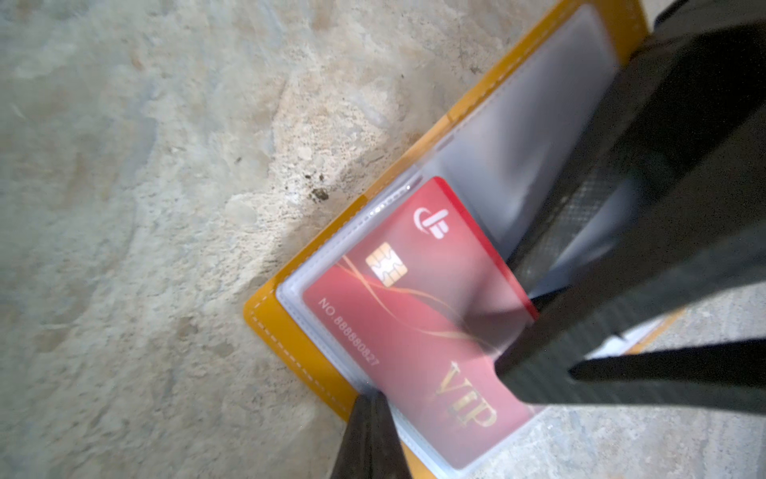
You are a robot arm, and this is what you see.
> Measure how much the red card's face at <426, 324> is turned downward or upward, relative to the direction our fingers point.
16 deg up.
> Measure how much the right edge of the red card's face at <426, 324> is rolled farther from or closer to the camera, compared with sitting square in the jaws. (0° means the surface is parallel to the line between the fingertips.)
1 deg closer.
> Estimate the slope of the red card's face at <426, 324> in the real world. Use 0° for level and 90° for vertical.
20 deg.
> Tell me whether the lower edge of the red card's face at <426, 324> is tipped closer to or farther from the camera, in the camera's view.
Farther.
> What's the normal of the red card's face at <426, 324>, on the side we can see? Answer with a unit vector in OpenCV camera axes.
(0.04, 0.14, -0.99)
